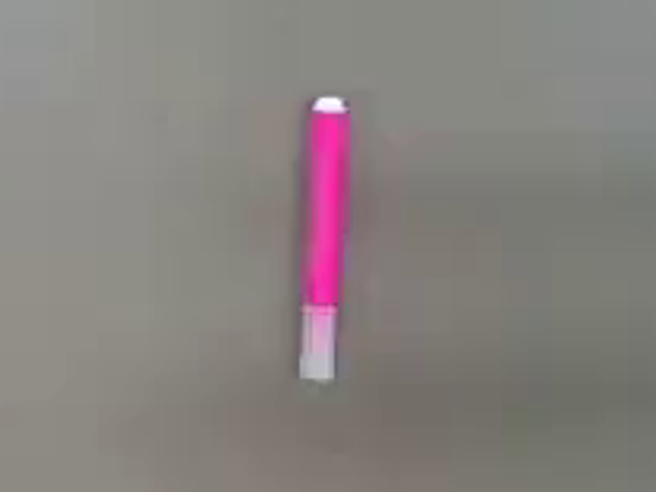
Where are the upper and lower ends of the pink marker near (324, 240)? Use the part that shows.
(331, 99) and (316, 380)

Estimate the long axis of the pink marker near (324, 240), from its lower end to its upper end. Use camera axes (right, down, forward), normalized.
(0.05, -0.99, -0.14)

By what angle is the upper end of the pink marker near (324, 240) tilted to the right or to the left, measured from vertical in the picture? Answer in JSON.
{"direction": "right", "degrees": 3}

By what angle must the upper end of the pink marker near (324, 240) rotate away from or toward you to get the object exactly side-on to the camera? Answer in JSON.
{"turn": "away", "degrees": 8}

